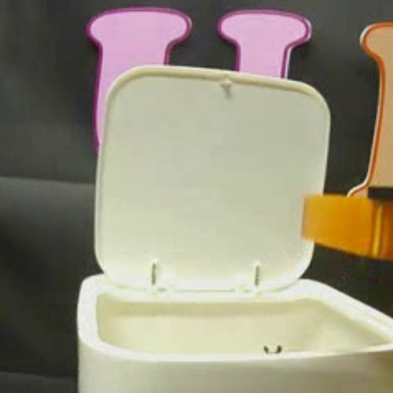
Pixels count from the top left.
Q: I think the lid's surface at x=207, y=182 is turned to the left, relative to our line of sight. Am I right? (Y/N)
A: N
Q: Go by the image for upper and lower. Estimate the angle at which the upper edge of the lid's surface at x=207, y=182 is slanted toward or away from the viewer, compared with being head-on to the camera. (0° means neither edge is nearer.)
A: 7 degrees toward
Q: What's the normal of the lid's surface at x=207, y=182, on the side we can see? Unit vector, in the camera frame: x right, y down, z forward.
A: x=0.21, y=0.15, z=-0.97
